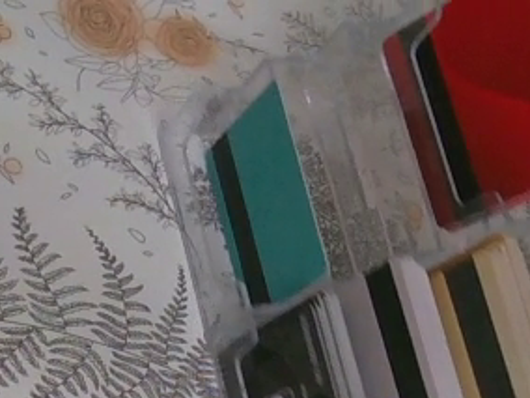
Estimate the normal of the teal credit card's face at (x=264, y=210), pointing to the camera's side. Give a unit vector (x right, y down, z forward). x=-0.76, y=-0.08, z=-0.65
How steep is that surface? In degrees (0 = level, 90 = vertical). 79 degrees
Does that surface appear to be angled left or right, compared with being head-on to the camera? left
